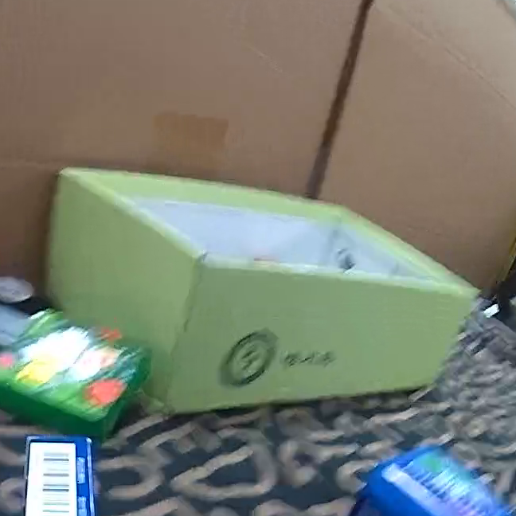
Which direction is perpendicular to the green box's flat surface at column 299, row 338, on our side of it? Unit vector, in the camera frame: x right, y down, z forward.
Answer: (0.61, 0.41, -0.68)
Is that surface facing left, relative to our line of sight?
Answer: no
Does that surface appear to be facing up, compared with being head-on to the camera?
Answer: no
